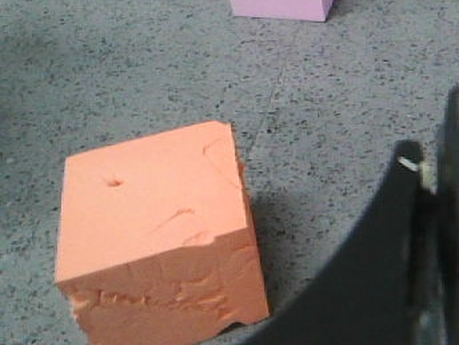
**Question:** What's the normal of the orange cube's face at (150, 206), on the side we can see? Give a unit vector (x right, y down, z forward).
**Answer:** (-0.18, -0.66, -0.73)

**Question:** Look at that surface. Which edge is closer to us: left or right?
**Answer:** the right edge

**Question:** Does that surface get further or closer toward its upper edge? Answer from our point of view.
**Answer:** further

